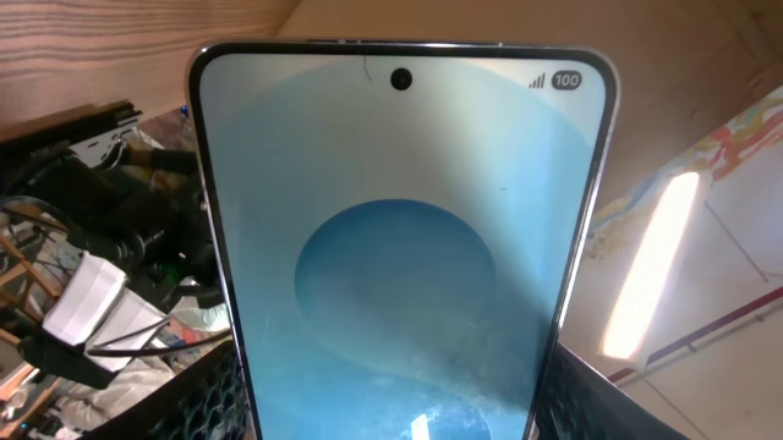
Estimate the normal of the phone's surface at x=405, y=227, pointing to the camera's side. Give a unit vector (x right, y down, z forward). (-0.02, 0.39, -0.92)
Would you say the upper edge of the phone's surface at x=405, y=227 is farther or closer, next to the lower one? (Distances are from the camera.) Closer
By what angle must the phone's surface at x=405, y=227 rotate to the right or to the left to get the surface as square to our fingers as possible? Turn it 1° right
